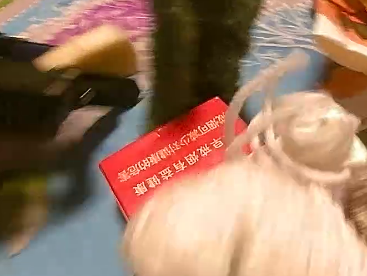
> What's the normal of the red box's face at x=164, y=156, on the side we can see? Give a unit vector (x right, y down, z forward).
(-0.13, -0.47, -0.87)
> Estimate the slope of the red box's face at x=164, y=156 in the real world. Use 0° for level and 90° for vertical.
15 degrees
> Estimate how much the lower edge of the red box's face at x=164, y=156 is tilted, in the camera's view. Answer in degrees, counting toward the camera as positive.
25
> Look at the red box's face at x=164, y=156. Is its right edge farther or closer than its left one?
Closer
